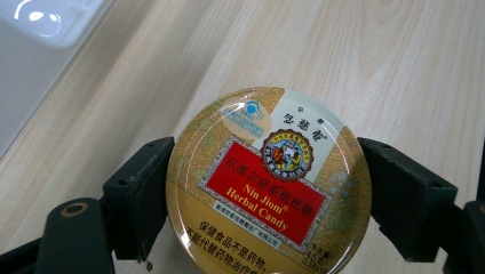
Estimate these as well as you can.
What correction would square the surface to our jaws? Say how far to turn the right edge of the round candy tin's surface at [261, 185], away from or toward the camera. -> turn it toward the camera by 1°
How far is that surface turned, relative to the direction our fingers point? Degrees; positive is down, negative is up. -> -27
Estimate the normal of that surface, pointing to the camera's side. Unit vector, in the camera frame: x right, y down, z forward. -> [0.01, -0.16, -0.99]
